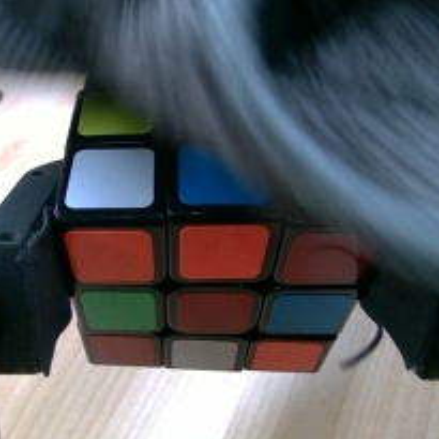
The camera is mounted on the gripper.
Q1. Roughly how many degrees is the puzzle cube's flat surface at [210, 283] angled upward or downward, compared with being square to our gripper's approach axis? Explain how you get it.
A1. Normal (right, down, forward): x=0.07, y=0.68, z=-0.73
Fingers: x=-0.12, y=-0.37, z=0.92
Result: 21° downward.

